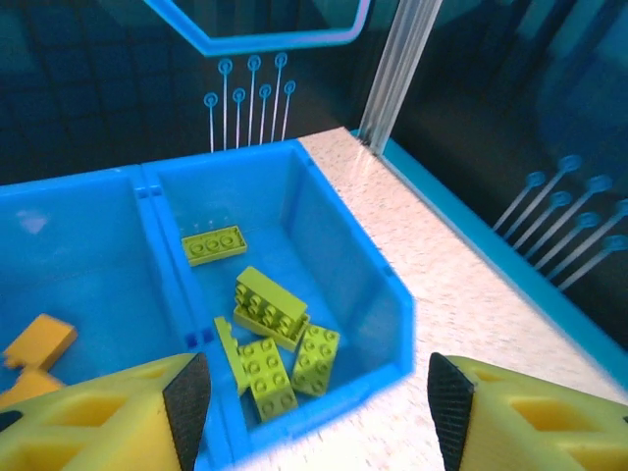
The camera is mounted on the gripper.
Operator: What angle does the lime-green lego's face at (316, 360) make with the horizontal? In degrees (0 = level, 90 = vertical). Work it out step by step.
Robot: Normal (right, down, forward): [0.18, -0.60, -0.78]
Up: [0.19, -0.65, -0.74]
Result: 4°.
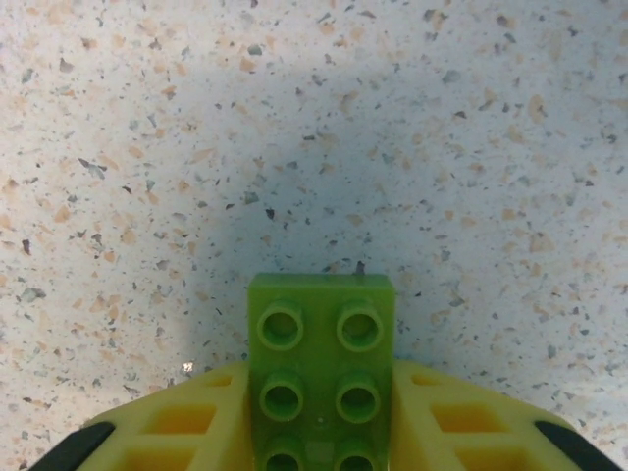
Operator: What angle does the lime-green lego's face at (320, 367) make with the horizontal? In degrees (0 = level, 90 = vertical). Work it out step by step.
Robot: Normal (right, down, forward): [-0.01, 0.13, -0.99]
Up: [-0.04, 0.15, -0.99]
Result: 2°.
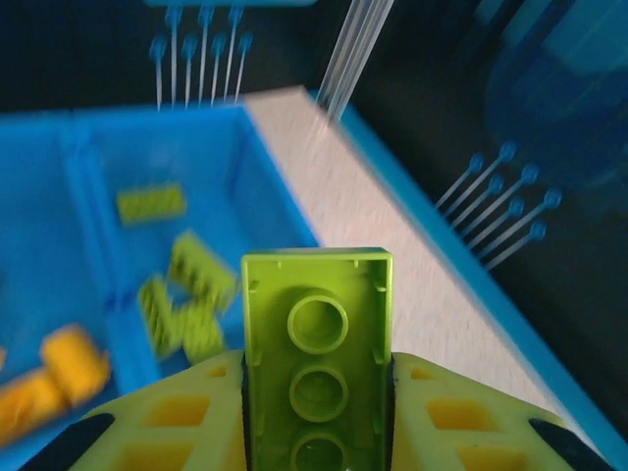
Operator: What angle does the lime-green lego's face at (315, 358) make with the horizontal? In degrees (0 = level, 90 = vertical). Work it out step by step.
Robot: Normal (right, down, forward): [0.03, 0.03, -1.00]
Up: [0.31, -0.55, -0.78]
Result: 40°.
